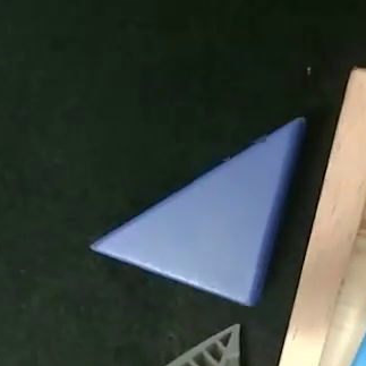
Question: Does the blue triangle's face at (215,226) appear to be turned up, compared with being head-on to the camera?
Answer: no

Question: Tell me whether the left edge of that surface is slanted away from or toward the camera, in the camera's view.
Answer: away

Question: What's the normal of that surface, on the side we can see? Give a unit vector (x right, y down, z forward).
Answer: x=-0.40, y=0.10, z=-0.91

